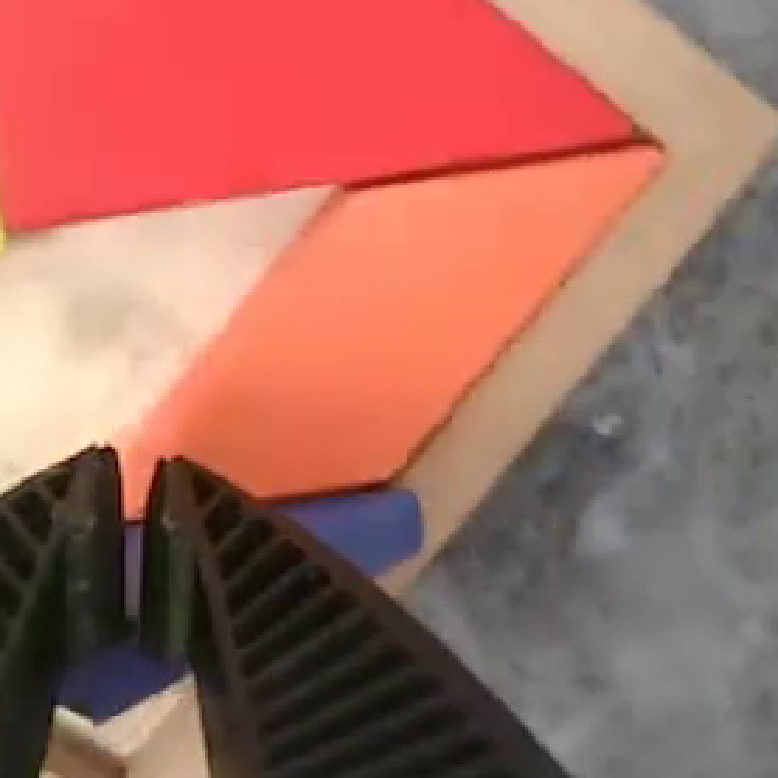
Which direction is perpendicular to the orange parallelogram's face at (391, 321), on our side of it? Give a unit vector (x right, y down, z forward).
(0.21, 0.35, -0.91)
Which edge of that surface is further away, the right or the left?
right
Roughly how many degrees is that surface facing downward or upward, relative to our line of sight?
down by 18 degrees
